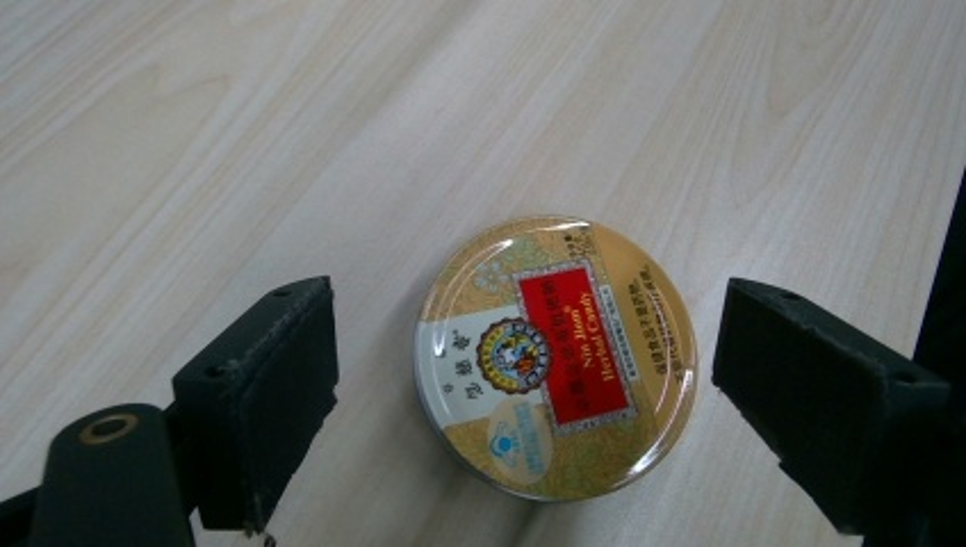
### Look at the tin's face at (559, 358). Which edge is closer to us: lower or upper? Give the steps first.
Normal (right, down, forward): (0.08, -0.32, -0.95)
Result: the lower edge

